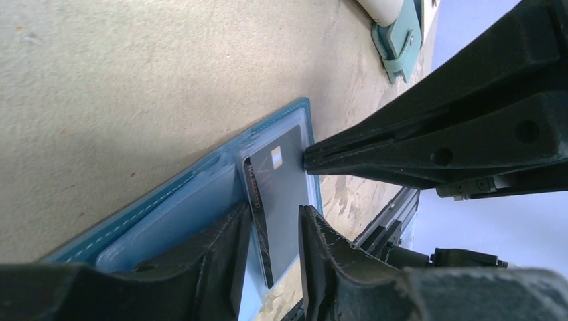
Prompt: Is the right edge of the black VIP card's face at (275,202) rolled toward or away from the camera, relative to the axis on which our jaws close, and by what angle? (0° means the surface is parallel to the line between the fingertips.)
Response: Away by 55 degrees.

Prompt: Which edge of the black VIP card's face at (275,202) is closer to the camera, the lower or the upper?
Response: Upper.

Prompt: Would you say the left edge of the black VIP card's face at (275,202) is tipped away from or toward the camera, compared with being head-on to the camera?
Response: Toward.

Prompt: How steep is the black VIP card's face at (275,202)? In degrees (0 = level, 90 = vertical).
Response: 2 degrees.

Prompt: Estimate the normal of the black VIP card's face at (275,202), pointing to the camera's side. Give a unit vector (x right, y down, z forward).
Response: (0.81, 0.13, -0.56)

